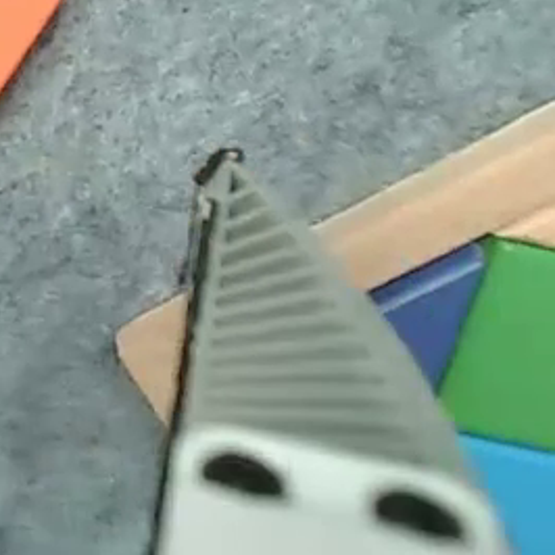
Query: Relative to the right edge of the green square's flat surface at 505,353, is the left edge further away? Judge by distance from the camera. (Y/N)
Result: N
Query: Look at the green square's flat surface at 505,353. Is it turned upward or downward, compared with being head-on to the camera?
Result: Down
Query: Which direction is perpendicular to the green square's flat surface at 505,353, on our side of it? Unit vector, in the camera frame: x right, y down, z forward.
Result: (0.21, 0.44, -0.87)
